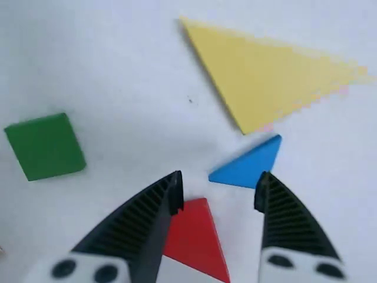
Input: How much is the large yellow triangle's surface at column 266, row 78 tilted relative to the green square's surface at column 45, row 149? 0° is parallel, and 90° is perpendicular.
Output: 5°
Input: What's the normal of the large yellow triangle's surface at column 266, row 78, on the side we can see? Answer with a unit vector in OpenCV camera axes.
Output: [-0.03, 0.29, -0.96]
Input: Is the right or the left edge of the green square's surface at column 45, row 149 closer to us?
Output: Right
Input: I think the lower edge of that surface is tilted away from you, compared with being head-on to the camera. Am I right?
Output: Yes
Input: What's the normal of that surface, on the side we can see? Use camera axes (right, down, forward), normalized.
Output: [-0.07, 0.36, -0.93]
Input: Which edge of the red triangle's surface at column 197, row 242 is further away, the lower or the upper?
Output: Lower
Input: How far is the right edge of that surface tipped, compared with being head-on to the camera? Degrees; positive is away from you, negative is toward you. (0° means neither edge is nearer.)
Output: -3
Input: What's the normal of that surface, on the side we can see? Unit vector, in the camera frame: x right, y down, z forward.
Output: [-0.06, 0.35, -0.93]
